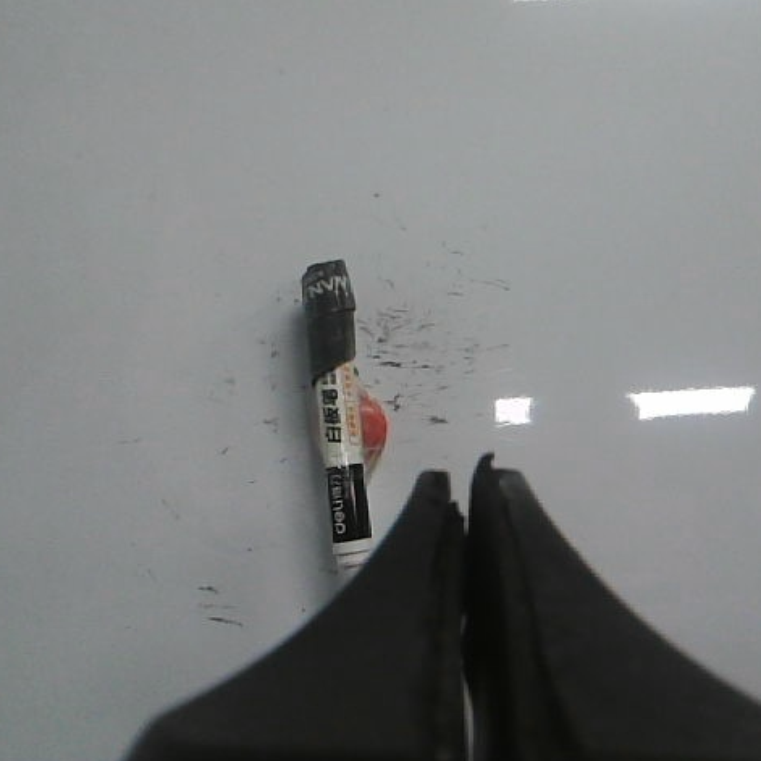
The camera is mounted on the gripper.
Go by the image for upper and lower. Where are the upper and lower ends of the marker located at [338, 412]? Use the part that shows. [321, 261] and [355, 568]
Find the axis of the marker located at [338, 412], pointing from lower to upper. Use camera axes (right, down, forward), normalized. [-0.12, -0.99, 0.09]
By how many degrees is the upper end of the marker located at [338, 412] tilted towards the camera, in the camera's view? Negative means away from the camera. -4
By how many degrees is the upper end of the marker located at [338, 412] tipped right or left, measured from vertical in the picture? Left by 6°.
